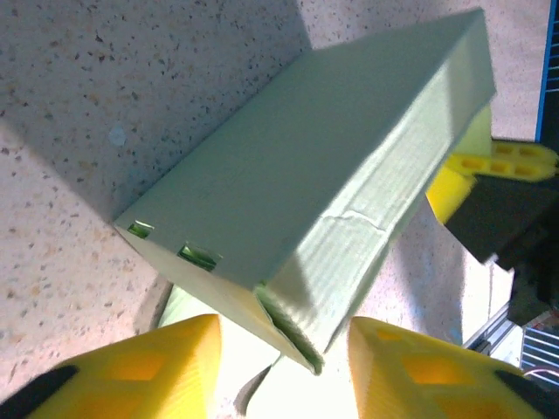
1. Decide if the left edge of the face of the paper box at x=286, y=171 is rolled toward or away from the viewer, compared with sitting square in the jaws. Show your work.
Normal (right, down, forward): (-0.44, -0.69, -0.57)
Line between the fingertips: (1.00, 0.00, -0.02)
Result: Away
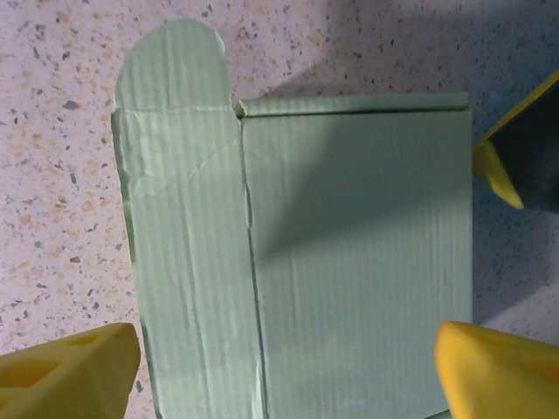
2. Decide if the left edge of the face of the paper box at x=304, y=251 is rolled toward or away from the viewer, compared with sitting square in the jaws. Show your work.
Normal (right, down, forward): (0.31, 0.10, -0.94)
Line between the fingertips: (1.00, -0.01, -0.01)
Result: Toward
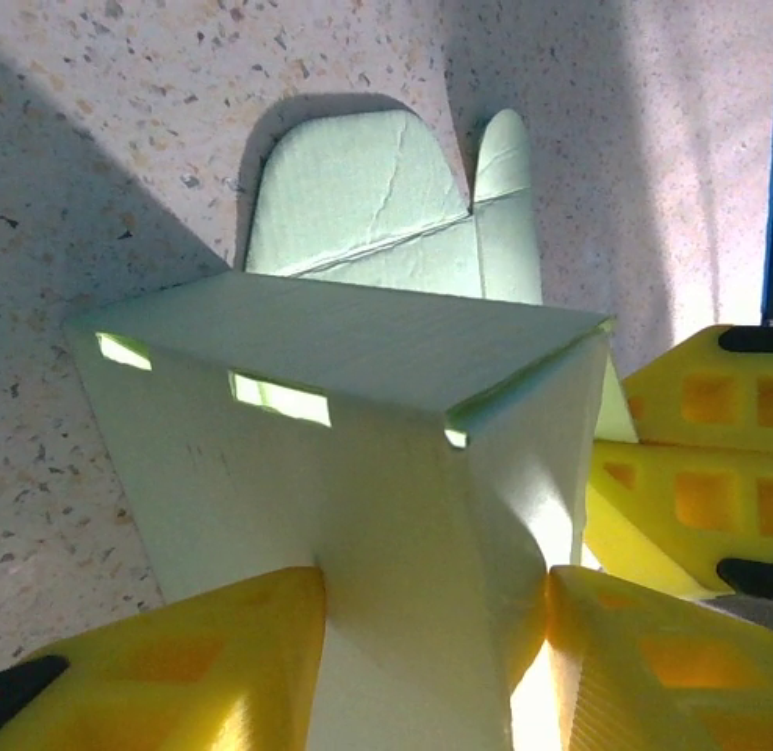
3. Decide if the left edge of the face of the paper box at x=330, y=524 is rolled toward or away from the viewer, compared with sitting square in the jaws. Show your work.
Normal (right, down, forward): (-0.65, 0.38, -0.66)
Line between the fingertips: (1.00, 0.00, -0.08)
Result: Away
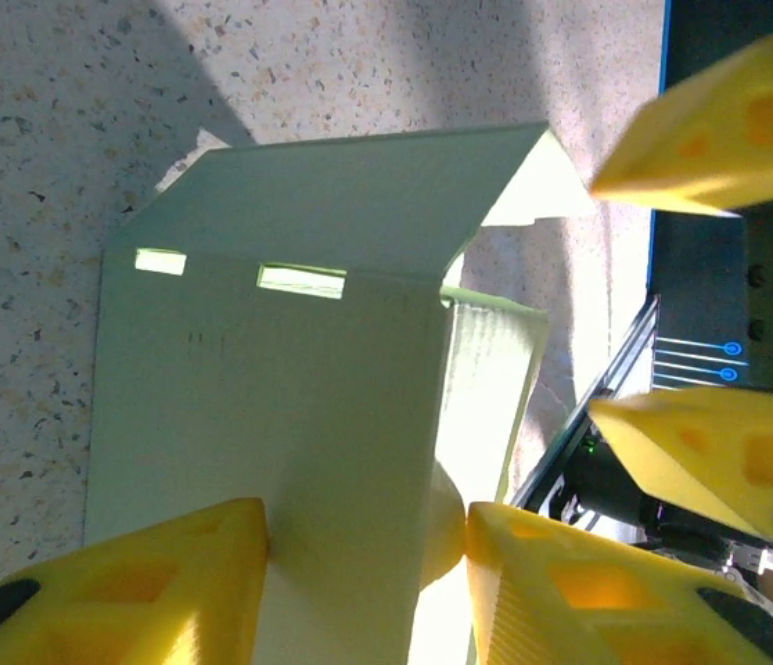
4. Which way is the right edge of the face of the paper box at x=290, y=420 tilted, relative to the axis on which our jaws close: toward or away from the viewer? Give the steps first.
Normal (right, down, forward): (-0.58, 0.05, -0.82)
Line between the fingertips: (1.00, 0.00, 0.04)
Result: Toward
